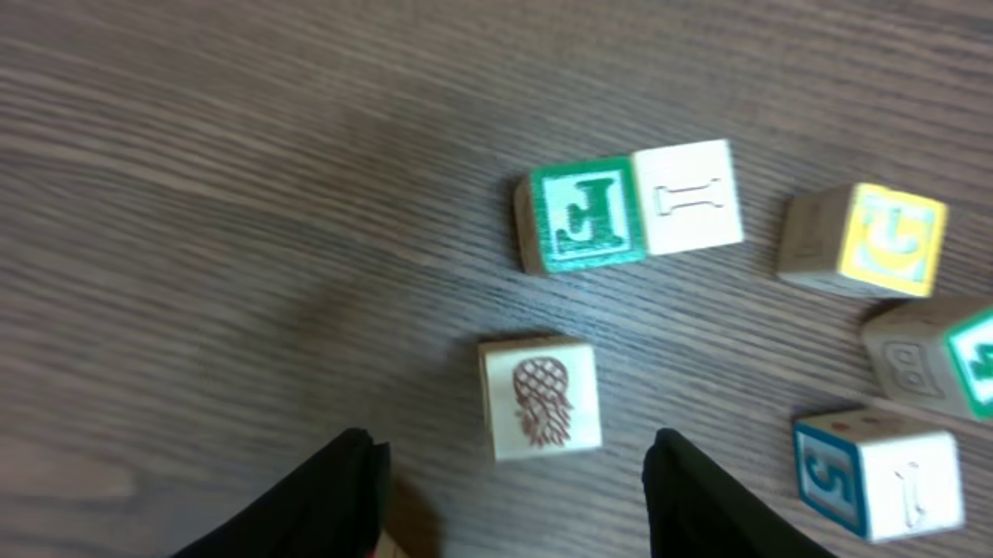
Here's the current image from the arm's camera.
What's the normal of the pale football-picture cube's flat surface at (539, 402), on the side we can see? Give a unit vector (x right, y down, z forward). (0.10, -0.03, -0.99)
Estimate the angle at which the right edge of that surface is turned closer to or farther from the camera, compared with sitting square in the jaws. Farther by 6°
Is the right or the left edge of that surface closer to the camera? Left
